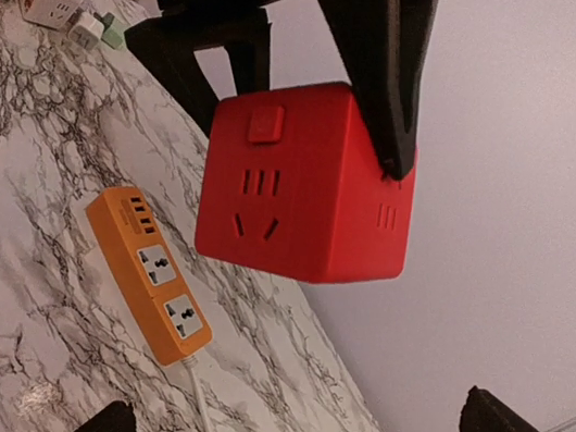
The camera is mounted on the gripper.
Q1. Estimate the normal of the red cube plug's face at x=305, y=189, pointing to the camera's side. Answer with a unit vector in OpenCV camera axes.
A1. [-0.55, -0.10, -0.83]

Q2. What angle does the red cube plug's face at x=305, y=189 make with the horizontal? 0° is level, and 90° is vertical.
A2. 83 deg

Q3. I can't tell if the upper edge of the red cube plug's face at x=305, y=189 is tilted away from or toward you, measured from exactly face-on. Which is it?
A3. away

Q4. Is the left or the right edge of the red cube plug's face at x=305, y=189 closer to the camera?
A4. right

